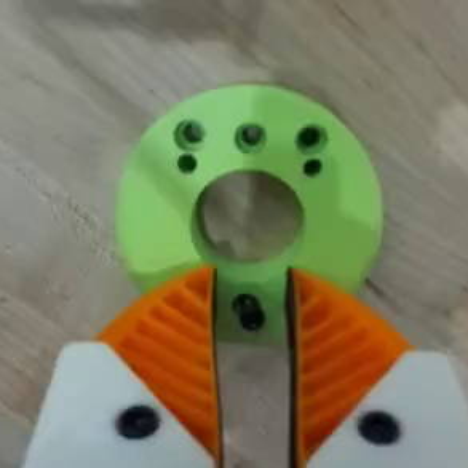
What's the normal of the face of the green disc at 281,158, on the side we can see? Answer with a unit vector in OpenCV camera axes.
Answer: (-0.03, 0.22, -0.97)
